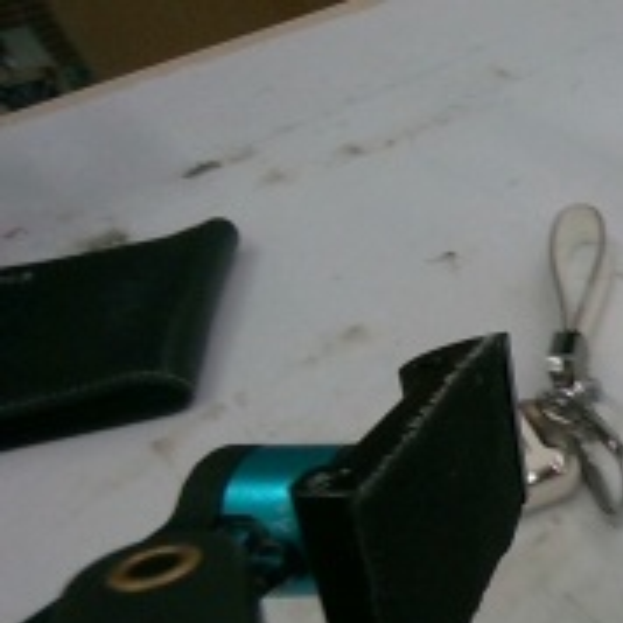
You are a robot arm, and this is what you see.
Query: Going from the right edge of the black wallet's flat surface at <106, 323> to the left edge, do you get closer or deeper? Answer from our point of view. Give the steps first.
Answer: Normal (right, down, forward): x=-0.39, y=-0.77, z=-0.50
Result: deeper
